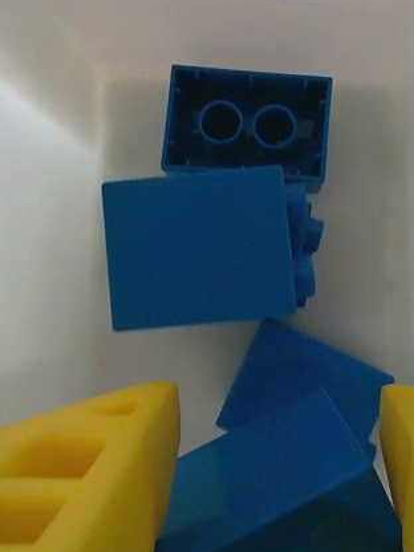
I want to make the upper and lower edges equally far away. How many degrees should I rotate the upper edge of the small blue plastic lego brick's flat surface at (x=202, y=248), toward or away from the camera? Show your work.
Normal (right, down, forward): [-0.14, 0.00, -0.99]
Result: Turn it 3° toward the camera.
